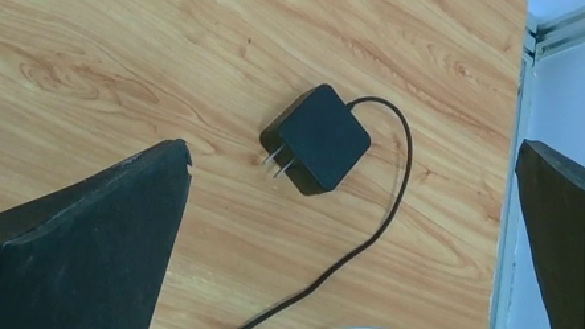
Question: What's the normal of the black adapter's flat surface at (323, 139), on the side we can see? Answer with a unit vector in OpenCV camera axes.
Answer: (0.48, -0.16, -0.86)

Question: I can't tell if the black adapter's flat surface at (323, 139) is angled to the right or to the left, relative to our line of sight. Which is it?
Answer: right

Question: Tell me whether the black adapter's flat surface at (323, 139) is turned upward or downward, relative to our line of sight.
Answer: up

